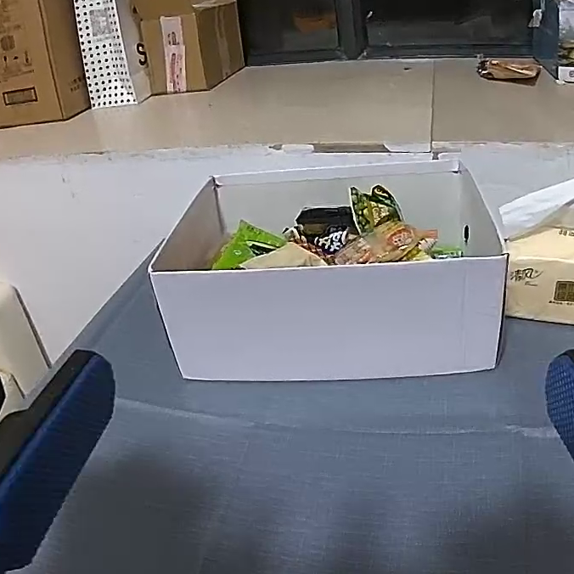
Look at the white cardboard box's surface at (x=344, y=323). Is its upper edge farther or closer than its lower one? Closer.
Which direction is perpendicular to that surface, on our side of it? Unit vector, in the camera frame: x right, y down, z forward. x=-0.12, y=0.58, z=-0.80
